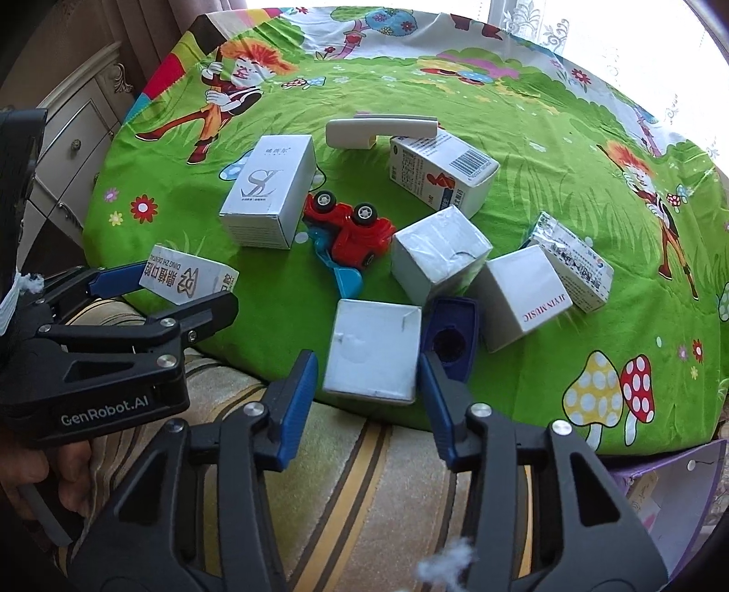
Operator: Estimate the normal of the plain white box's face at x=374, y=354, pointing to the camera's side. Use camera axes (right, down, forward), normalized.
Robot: [-0.07, -0.40, -0.91]
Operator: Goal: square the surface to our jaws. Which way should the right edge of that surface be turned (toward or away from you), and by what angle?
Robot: turn it away from me by 3 degrees
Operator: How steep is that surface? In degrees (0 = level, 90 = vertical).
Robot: 2 degrees
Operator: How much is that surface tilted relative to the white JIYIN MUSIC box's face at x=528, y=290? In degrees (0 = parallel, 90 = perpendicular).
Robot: 3 degrees
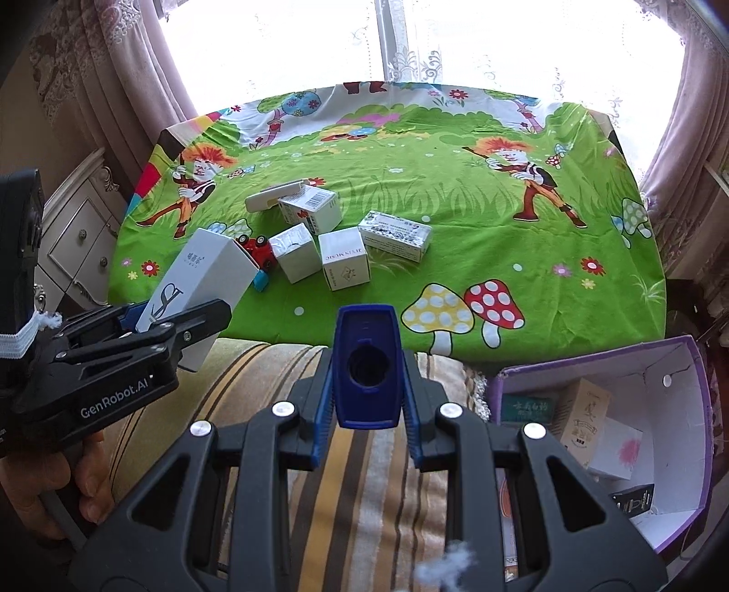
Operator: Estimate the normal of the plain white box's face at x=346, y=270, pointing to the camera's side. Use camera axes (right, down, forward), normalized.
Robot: [0.22, 0.76, -0.60]
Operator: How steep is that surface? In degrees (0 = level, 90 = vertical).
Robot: 88 degrees
